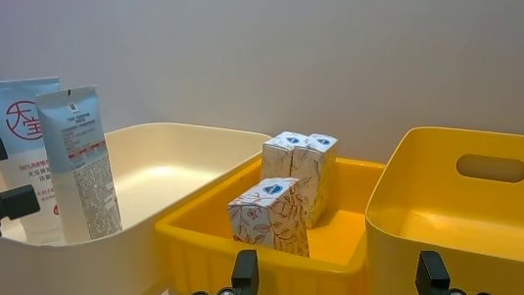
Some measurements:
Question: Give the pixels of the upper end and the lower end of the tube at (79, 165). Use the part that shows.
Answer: (62, 88) and (95, 238)

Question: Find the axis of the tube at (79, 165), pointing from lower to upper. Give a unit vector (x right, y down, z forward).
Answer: [-0.07, -0.98, -0.19]

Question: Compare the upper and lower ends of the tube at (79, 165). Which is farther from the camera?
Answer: lower

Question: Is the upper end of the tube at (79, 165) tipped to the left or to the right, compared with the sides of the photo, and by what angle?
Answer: 12° left

